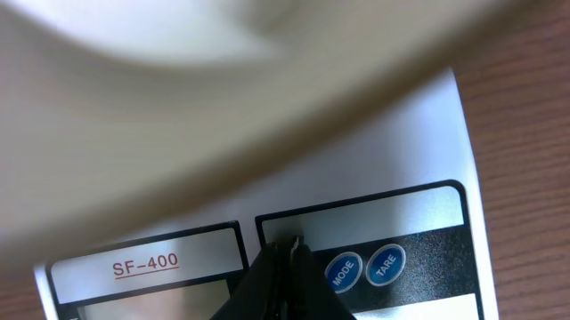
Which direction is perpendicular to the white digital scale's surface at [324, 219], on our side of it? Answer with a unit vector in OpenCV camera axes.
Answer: [-0.03, 0.07, -1.00]
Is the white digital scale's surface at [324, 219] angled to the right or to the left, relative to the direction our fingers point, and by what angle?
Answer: left by 1°
